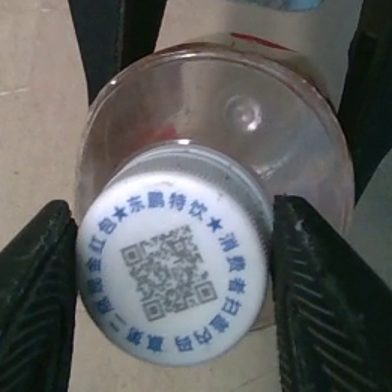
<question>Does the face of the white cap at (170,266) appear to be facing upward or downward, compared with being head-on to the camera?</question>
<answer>Down.</answer>
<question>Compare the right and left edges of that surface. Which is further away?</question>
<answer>Left.</answer>
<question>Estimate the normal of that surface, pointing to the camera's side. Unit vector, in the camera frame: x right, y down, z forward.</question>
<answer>x=-0.14, y=0.30, z=-0.94</answer>
